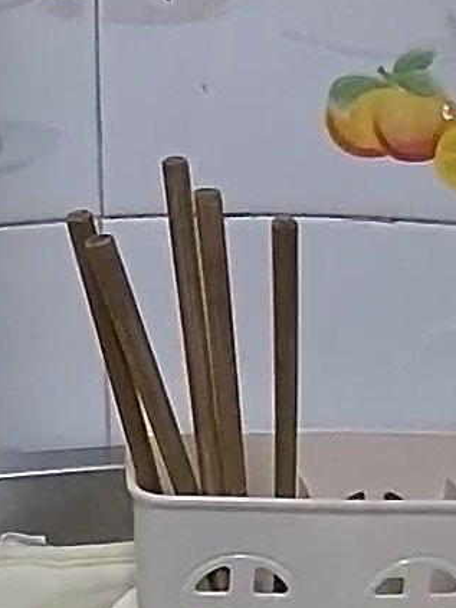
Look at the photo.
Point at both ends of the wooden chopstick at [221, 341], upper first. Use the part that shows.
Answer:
[207, 187] and [233, 495]
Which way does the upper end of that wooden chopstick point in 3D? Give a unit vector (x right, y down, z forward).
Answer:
x=-0.07, y=-0.94, z=-0.34
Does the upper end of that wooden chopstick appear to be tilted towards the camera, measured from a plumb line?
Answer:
Yes.
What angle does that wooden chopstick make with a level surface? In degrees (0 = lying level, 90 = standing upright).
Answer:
80 deg.
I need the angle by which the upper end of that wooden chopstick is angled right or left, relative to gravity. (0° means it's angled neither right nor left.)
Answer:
5 deg left.
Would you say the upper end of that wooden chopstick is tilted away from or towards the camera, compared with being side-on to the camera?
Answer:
Towards.
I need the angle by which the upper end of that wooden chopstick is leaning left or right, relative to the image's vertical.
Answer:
5 deg left.
